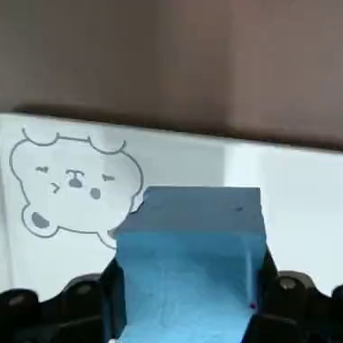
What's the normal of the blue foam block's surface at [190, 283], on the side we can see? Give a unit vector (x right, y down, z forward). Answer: (-0.17, 0.17, -0.97)
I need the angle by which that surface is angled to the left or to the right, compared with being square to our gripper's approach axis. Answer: 2 degrees left
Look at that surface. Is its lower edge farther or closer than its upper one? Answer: farther
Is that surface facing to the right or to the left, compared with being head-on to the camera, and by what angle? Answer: 7 degrees left
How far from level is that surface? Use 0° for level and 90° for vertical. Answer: 15 degrees
